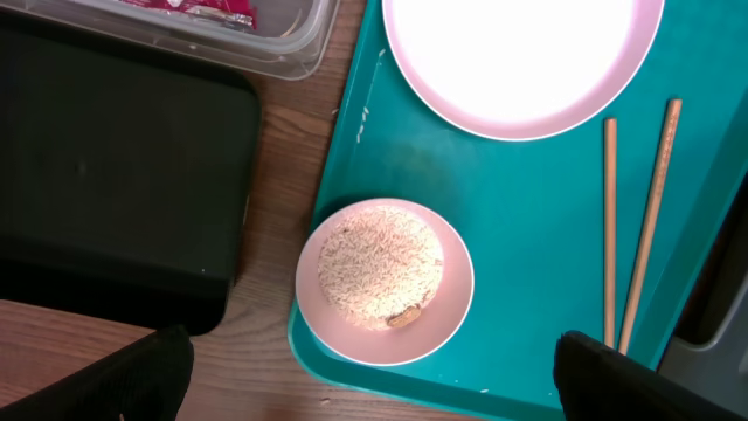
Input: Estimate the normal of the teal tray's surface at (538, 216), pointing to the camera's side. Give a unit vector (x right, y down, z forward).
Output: [0.02, 0.20, -0.98]
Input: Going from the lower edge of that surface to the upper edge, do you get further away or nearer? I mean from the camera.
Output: nearer
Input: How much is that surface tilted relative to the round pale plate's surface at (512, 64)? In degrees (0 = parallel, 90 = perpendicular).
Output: 1 deg
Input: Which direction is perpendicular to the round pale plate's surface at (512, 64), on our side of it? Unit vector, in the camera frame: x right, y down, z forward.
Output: [0.03, 0.18, -0.98]
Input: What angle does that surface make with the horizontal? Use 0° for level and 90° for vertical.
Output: 2 deg
